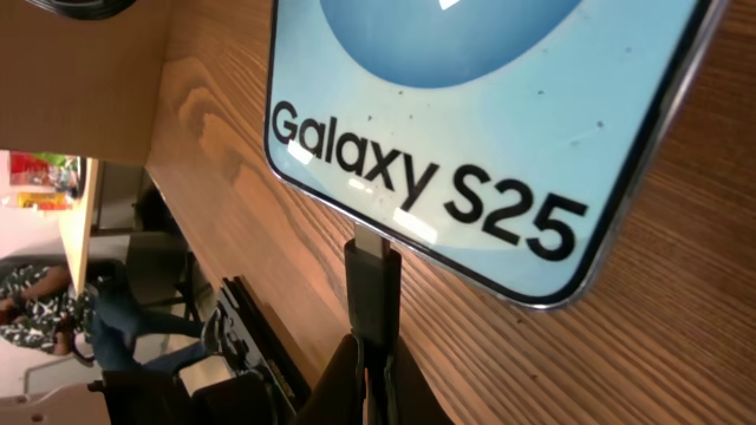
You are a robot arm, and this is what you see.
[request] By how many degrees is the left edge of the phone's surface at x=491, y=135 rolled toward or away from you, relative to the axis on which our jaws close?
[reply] 39° away
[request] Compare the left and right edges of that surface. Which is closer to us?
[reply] right
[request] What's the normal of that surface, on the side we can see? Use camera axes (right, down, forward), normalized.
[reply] (-0.63, 0.17, -0.76)
